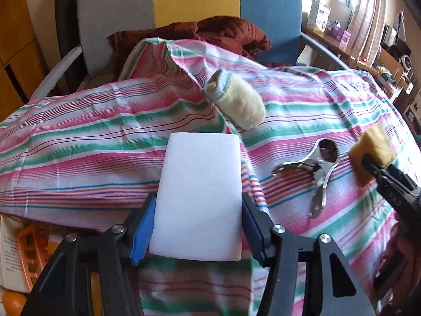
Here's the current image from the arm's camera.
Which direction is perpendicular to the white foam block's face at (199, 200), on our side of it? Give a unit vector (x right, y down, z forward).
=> x=0.01, y=-0.49, z=-0.87
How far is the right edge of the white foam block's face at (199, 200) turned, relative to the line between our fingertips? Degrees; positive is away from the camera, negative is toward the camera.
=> -4
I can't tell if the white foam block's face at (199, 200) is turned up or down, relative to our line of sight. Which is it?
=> Up.
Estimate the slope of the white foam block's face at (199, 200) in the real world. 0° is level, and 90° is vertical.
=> 4°.
